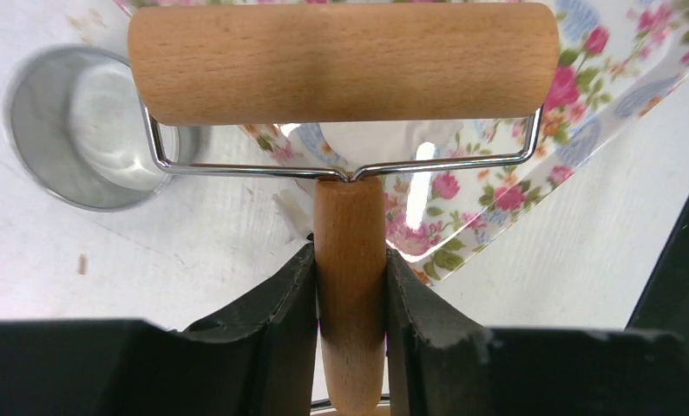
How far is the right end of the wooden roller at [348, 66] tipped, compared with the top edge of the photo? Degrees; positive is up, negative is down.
1

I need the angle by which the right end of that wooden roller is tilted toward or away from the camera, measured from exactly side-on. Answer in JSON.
{"direction": "toward", "degrees": 1}

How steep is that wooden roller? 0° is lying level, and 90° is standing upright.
4°

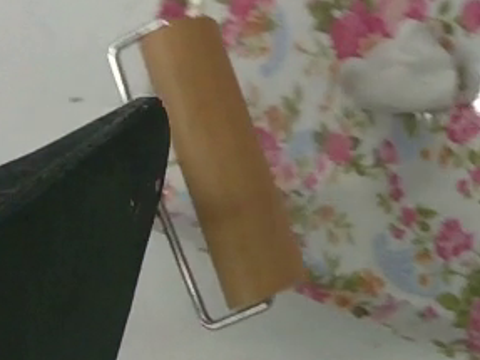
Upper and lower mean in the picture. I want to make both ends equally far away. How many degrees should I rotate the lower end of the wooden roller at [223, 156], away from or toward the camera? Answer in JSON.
{"turn": "away", "degrees": 6}

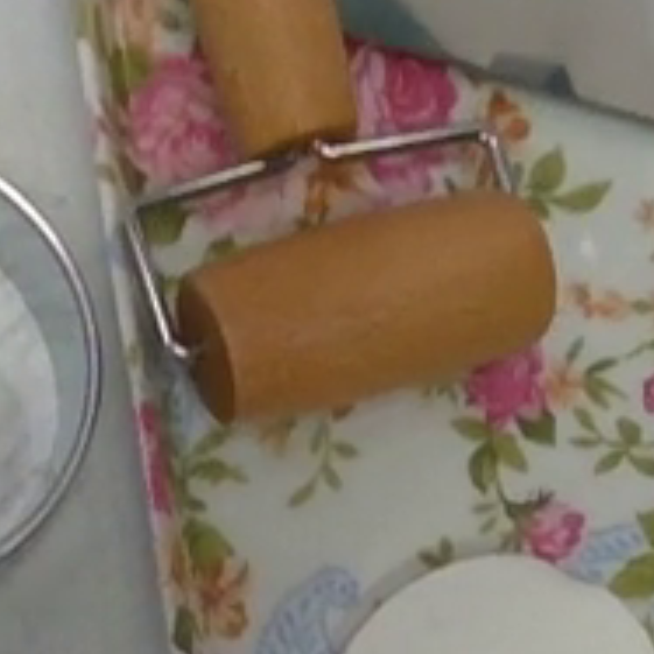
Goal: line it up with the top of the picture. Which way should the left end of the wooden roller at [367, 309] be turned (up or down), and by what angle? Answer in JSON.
{"turn": "up", "degrees": 16}

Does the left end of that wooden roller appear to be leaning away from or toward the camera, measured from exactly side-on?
toward

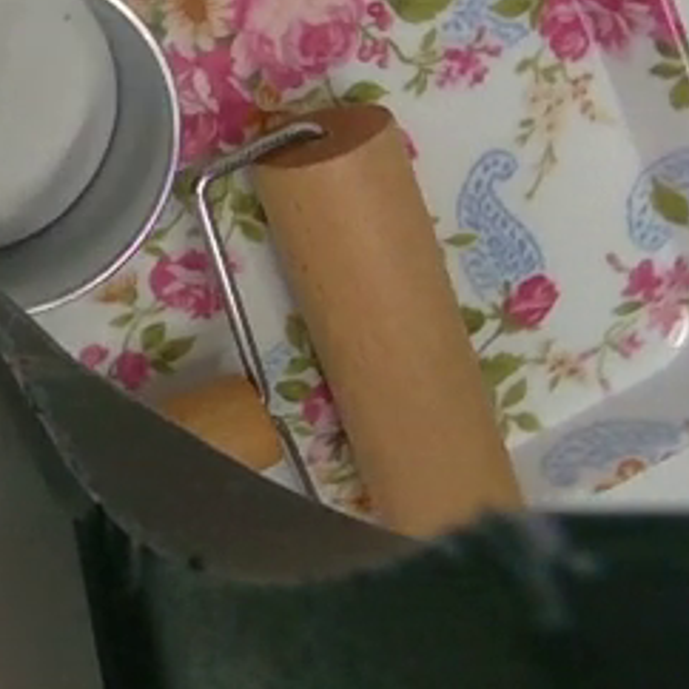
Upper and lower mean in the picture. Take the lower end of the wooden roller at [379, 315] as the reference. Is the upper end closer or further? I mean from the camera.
closer

